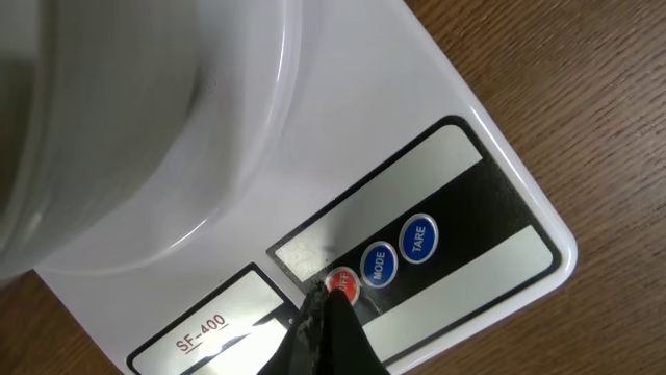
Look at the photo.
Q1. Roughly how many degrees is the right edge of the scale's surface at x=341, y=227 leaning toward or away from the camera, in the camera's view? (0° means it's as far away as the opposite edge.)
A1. Toward by 6°

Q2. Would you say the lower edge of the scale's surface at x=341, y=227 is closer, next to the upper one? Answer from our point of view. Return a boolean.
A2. False

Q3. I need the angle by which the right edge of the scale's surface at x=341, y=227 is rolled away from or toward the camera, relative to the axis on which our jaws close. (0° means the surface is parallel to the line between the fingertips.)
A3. Toward by 7°

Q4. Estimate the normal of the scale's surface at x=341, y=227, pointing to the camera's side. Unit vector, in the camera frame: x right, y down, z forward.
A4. x=-0.12, y=0.26, z=-0.96

